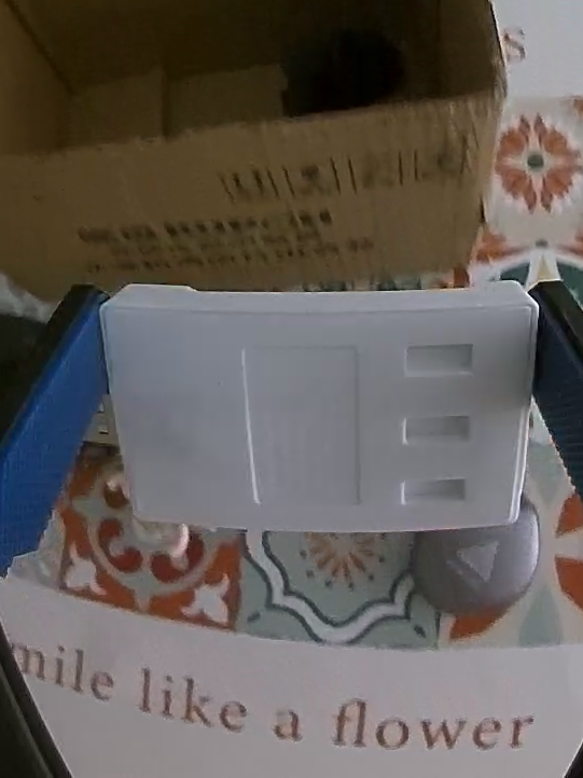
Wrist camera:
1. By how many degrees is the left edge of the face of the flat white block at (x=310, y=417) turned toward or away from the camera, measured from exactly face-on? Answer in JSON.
{"direction": "away", "degrees": 5}
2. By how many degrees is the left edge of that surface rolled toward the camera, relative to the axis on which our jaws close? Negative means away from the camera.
-4
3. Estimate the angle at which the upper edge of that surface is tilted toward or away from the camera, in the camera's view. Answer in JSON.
{"direction": "toward", "degrees": 29}
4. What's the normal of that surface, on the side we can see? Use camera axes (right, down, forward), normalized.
[-0.10, 0.45, -0.89]
